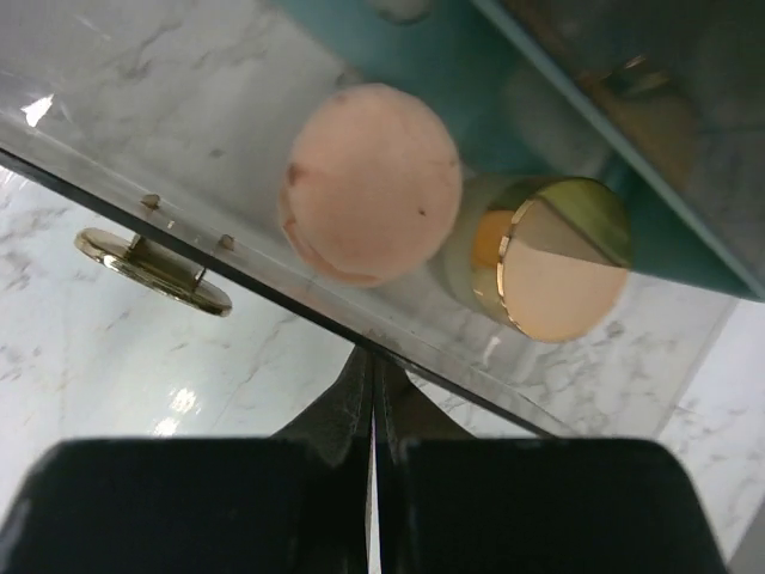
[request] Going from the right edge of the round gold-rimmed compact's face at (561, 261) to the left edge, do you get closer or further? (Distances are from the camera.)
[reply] closer
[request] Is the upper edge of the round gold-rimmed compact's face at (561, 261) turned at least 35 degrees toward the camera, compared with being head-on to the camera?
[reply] nope
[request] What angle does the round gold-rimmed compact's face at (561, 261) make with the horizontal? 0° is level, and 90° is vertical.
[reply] 3 degrees
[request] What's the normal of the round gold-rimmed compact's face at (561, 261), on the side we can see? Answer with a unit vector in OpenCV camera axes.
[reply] x=0.32, y=0.23, z=-0.92
